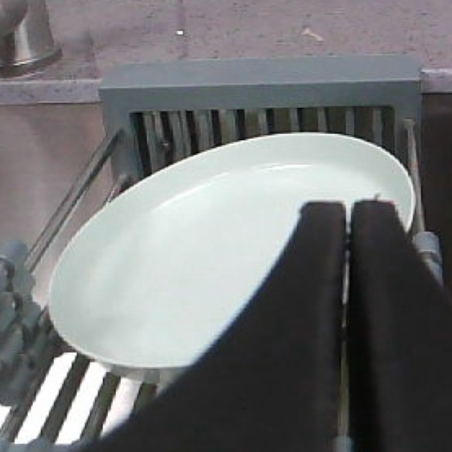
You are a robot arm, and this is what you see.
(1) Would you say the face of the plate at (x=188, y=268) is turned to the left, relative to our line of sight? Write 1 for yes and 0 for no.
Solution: 1
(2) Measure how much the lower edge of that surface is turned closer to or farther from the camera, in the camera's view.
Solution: 53° closer to the camera
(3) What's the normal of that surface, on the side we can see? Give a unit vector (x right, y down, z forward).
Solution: [-0.22, -0.80, -0.56]
